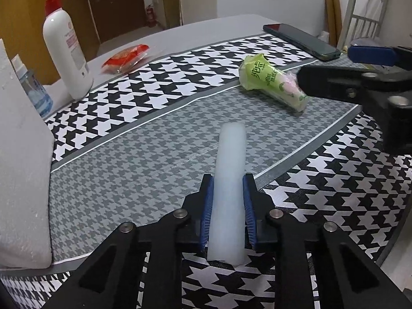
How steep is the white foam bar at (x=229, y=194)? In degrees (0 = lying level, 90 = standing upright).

0 degrees

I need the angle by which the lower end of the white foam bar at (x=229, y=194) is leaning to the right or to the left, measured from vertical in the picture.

to the left by 3 degrees

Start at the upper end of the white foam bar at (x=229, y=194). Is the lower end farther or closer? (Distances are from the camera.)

closer

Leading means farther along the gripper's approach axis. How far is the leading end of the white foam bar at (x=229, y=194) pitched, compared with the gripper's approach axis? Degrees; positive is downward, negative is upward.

-36

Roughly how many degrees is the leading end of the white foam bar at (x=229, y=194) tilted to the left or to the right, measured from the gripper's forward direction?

to the right by 4 degrees

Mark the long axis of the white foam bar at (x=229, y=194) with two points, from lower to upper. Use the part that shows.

(x=224, y=265) and (x=232, y=122)

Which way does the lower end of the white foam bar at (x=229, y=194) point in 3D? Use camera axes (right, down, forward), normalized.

[-0.12, 0.85, -0.51]

